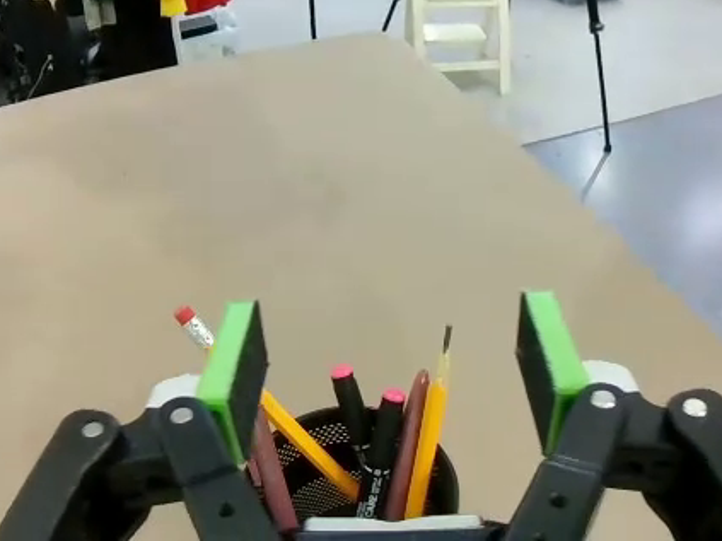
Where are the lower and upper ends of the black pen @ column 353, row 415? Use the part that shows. column 366, row 464 and column 341, row 365
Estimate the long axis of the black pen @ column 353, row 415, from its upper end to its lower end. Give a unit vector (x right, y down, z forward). (0.21, 0.95, 0.23)
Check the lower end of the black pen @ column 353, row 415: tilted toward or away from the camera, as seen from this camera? away
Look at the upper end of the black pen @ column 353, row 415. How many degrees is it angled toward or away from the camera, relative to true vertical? away by 30 degrees
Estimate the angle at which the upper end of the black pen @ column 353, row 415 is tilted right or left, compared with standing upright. left by 7 degrees
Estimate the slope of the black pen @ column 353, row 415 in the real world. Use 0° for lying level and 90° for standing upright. 60 degrees
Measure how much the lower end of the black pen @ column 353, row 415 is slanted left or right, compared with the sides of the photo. right by 14 degrees
